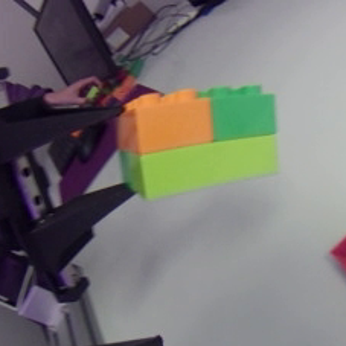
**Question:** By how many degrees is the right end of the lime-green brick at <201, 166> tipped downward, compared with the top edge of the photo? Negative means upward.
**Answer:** -12

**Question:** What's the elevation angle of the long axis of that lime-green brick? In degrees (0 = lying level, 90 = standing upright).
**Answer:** 41 degrees

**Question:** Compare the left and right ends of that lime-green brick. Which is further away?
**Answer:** right

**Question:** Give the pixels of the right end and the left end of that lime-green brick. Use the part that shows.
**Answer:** <277, 152> and <126, 183>

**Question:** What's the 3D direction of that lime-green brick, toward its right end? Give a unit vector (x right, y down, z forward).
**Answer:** (0.95, -0.20, 0.26)

